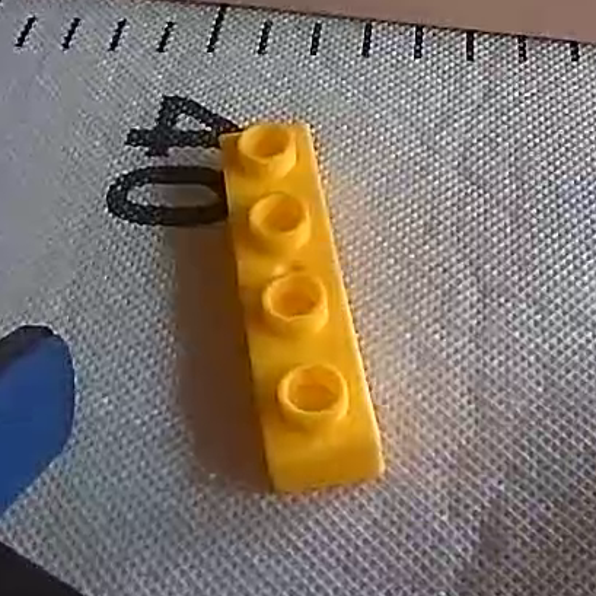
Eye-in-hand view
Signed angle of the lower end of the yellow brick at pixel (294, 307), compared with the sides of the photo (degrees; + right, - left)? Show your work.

Ends: lower (328, 491); upper (264, 121)
Result: 10

